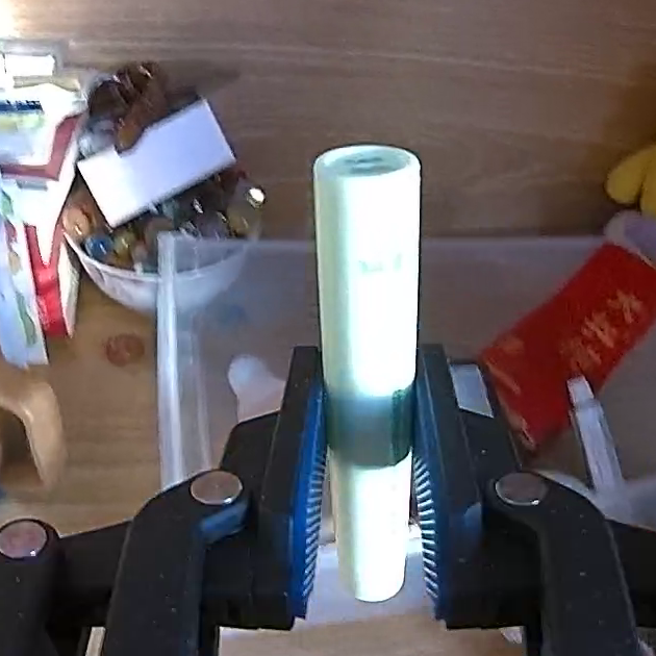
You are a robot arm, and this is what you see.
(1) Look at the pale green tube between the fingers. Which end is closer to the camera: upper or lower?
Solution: upper
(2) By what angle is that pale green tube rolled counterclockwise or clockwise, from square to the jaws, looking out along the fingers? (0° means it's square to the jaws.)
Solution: 1 degree counterclockwise
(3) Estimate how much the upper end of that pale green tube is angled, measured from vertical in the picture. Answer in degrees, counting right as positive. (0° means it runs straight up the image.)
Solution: 0
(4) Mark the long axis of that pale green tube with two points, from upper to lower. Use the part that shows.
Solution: column 371, row 146 and column 370, row 601
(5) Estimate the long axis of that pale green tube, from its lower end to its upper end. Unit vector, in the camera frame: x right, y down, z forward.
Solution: (-0.03, -0.88, -0.47)
